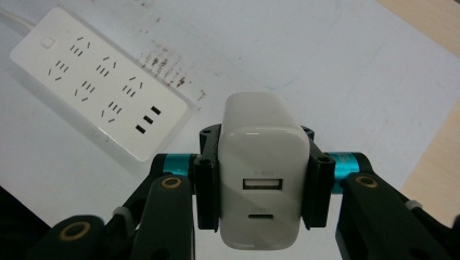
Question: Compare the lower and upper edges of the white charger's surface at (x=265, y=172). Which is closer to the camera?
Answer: The upper edge

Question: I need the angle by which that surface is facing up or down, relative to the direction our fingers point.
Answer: 0 deg

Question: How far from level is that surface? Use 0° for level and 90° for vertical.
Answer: 26 deg

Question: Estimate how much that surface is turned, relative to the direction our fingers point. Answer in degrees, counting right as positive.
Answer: -1

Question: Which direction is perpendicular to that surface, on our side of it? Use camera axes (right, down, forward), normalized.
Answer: [0.00, 0.31, -0.95]

